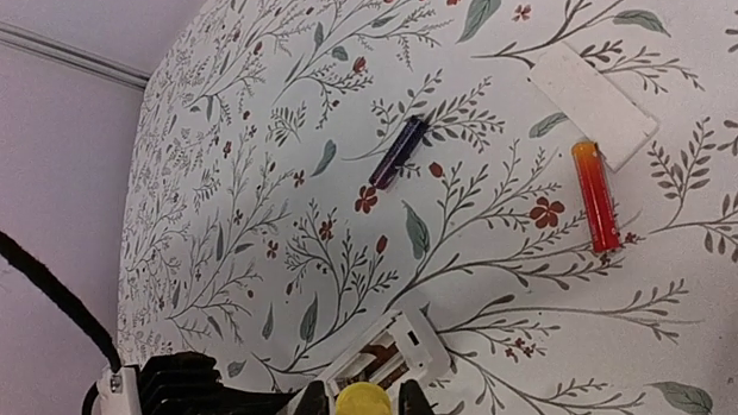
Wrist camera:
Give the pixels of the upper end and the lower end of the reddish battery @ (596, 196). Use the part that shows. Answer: (583, 141) and (606, 252)
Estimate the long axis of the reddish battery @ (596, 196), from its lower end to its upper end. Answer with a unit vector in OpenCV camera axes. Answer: x=-0.04, y=-0.95, z=0.30
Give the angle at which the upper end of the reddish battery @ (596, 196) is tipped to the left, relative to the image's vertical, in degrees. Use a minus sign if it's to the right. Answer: 12
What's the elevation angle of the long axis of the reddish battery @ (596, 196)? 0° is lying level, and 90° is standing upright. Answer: 1°
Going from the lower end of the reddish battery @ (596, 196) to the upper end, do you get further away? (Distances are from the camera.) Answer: Yes
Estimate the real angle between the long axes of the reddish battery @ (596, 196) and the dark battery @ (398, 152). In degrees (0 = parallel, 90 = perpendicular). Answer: 53°
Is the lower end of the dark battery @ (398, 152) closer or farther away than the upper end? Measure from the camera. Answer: Farther away
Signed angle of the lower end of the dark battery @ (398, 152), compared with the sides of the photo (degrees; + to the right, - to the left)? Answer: -36
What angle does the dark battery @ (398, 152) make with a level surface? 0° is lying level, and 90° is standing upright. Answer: 0°
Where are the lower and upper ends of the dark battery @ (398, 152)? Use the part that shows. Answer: (374, 186) and (423, 118)
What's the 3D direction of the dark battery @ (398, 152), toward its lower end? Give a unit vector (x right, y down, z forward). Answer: x=-0.56, y=0.76, z=0.33
